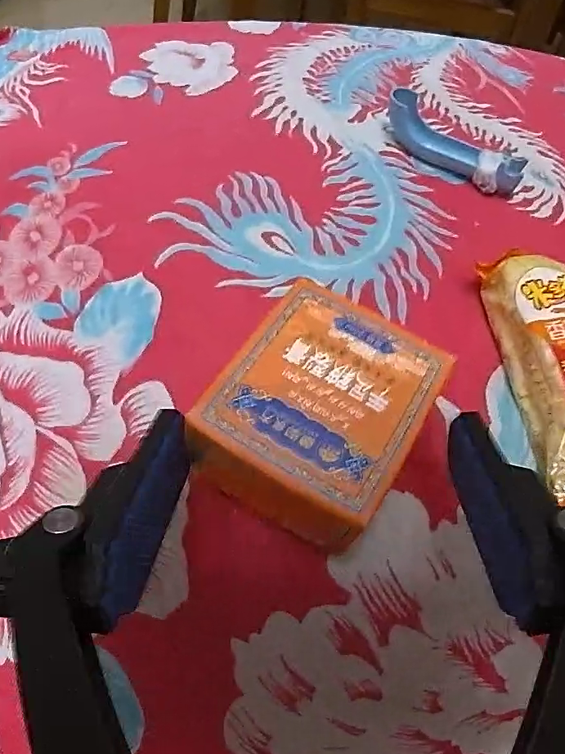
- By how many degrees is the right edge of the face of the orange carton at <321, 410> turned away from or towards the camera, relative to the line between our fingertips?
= 5 deg away
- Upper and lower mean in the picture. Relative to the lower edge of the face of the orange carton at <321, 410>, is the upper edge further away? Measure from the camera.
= Yes
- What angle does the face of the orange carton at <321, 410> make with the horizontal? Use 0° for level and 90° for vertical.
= 3 deg
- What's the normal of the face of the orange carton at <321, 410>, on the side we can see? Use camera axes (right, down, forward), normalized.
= (0.03, -0.43, -0.90)
